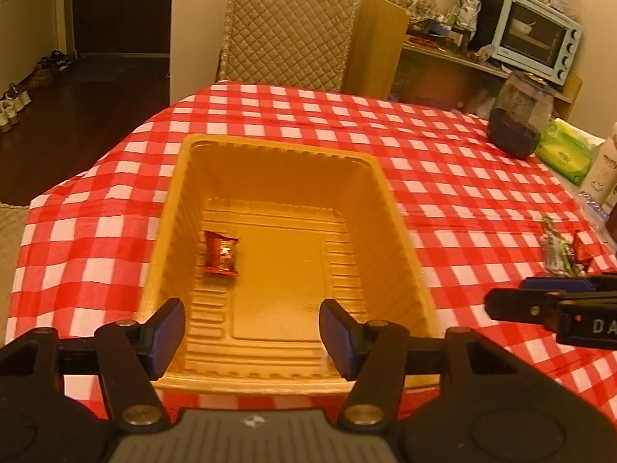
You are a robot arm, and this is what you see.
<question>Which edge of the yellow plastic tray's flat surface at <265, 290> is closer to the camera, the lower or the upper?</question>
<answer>the lower edge</answer>
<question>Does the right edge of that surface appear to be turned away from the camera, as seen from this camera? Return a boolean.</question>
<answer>true</answer>
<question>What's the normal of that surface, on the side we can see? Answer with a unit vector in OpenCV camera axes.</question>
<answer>(0.21, -0.70, -0.68)</answer>
